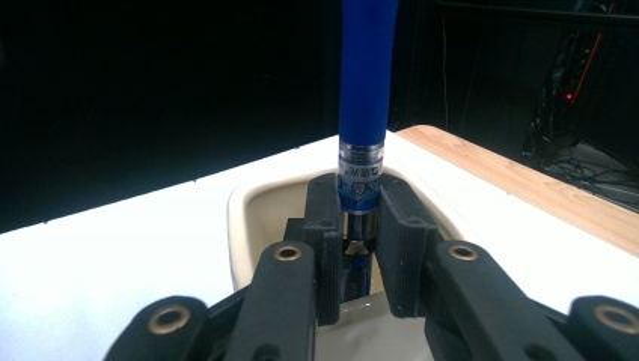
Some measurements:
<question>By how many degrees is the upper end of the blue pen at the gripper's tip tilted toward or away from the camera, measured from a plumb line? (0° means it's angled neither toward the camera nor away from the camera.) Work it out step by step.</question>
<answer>Ends: upper (369, 0); lower (355, 301)
Axis, lower to upper (right, down, forward): [-0.03, -0.84, -0.55]
Up: [0.00, -0.86, -0.51]
Result: toward by 3°</answer>
